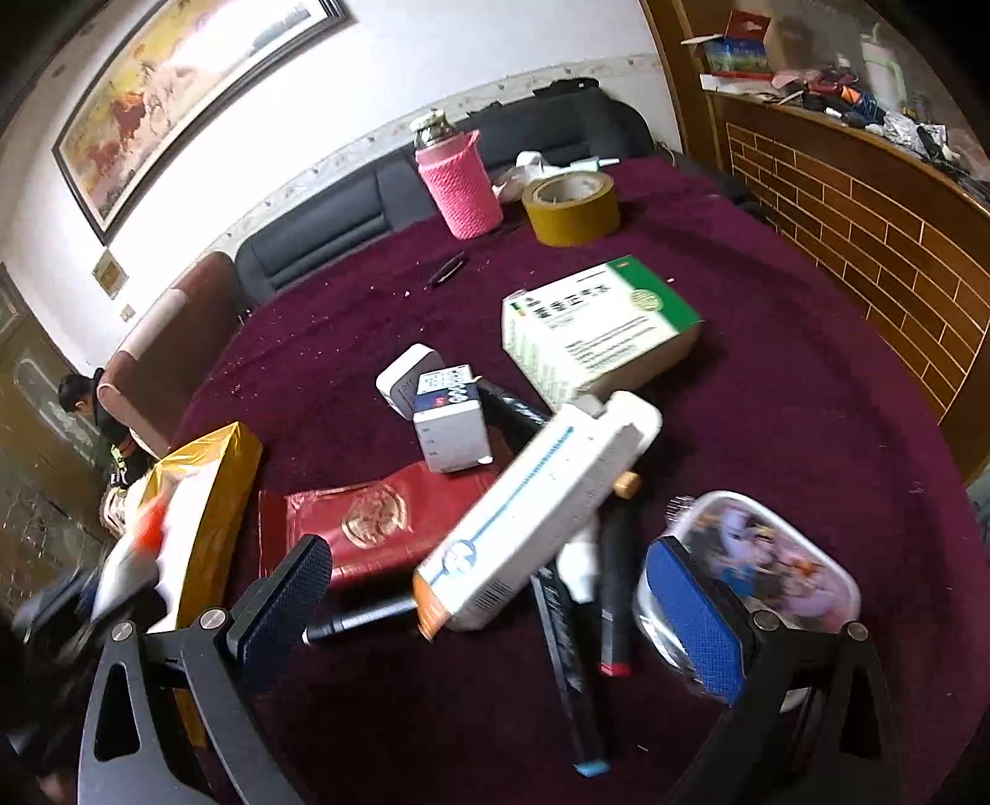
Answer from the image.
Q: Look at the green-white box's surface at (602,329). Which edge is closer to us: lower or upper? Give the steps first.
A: Normal (right, down, forward): [-0.05, -0.53, -0.85]
Result: The lower edge.
